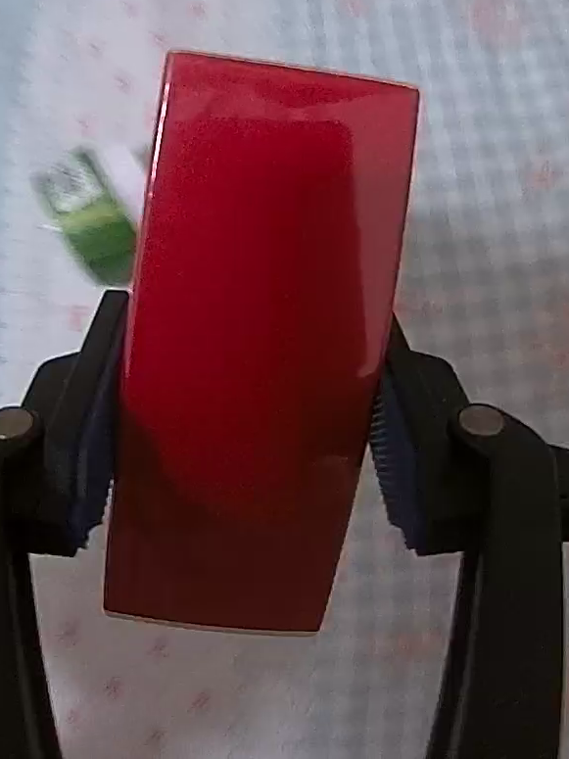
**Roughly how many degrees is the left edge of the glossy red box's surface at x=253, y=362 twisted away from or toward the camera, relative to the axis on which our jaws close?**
Toward the camera by 2°.

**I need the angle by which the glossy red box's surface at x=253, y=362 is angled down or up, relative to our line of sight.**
Down by 15°.

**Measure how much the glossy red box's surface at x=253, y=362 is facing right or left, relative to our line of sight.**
Right by 4°.

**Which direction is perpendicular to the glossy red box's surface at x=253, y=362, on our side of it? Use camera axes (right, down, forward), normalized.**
[0.12, 0.28, -0.95]

